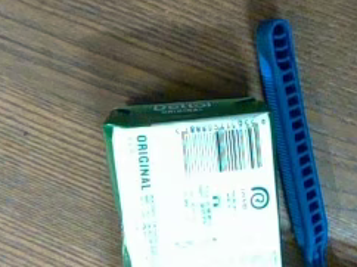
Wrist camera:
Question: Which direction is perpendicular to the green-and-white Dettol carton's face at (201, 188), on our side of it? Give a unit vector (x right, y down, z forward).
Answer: x=0.09, y=0.26, z=-0.96

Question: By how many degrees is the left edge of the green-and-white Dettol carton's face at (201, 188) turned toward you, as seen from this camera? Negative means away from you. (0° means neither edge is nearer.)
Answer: 8

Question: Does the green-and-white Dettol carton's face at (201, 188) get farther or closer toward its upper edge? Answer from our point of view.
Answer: Closer

